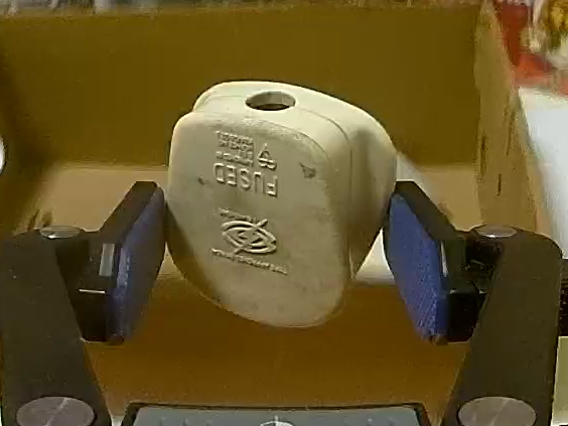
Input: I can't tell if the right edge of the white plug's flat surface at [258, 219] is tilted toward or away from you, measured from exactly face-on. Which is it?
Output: toward
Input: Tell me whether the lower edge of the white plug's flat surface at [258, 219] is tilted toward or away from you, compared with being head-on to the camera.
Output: away
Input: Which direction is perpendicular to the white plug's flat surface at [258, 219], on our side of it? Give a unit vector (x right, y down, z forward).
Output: [-0.38, 0.45, -0.81]
